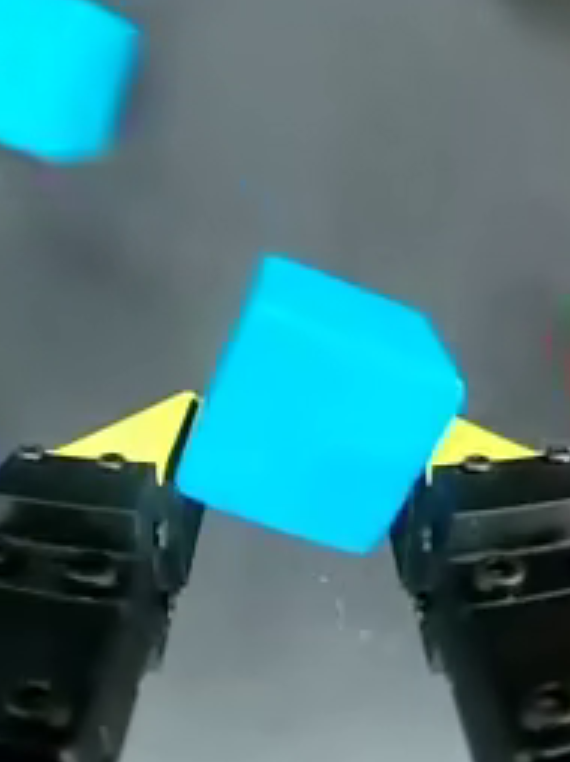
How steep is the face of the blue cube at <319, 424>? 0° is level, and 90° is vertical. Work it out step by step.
Normal (right, down, forward): x=-0.06, y=0.41, z=-0.91
Up: x=-0.08, y=0.41, z=-0.91
Result: 1 degree
